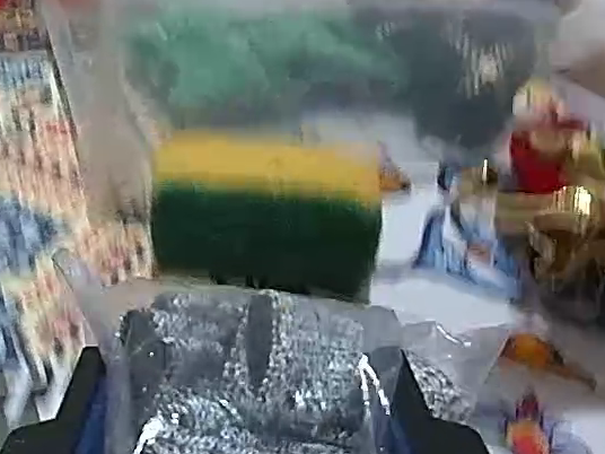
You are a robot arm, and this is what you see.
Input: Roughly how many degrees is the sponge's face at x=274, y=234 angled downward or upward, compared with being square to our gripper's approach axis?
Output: 14° down.
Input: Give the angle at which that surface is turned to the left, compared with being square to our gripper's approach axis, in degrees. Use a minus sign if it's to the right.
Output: 3
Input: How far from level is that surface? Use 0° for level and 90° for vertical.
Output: 84°.
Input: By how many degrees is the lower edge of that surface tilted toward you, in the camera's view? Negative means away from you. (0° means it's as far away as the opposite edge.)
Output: -33
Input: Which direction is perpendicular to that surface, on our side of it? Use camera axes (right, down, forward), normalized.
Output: (0.02, 0.54, -0.84)
